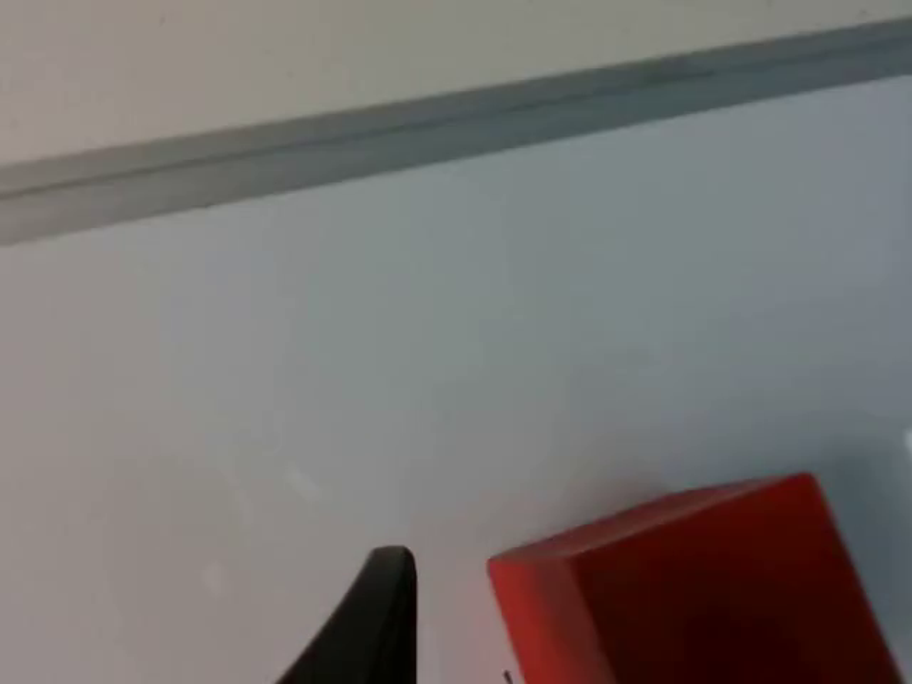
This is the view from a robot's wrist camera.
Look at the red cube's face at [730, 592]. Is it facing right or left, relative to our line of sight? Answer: right
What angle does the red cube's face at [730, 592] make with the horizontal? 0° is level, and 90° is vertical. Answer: 1 deg
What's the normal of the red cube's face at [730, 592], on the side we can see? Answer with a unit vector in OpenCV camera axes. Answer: (0.24, -0.29, -0.93)
